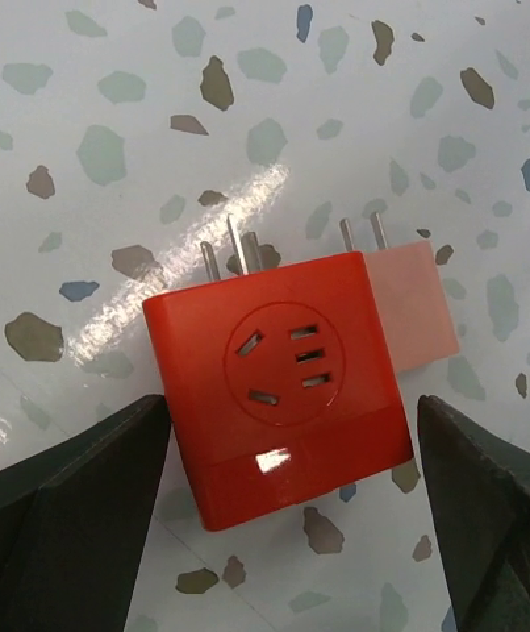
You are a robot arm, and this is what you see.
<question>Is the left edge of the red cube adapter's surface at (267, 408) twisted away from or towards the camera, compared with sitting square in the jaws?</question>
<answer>towards the camera</answer>
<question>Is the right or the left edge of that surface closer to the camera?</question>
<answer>the left edge</answer>
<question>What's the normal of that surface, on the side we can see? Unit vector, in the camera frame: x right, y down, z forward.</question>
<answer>[0.17, -0.06, -0.98]</answer>
